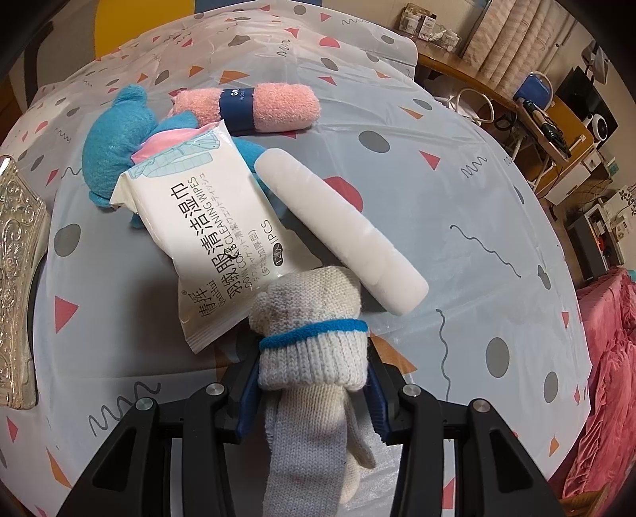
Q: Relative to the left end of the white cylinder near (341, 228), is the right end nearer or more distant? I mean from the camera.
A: Nearer
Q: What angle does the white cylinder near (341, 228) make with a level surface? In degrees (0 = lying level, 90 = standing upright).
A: 4 degrees
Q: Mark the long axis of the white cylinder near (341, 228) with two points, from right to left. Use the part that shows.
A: (417, 306) and (260, 155)
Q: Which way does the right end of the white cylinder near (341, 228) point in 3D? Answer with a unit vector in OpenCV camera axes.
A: [0.70, 0.70, -0.14]
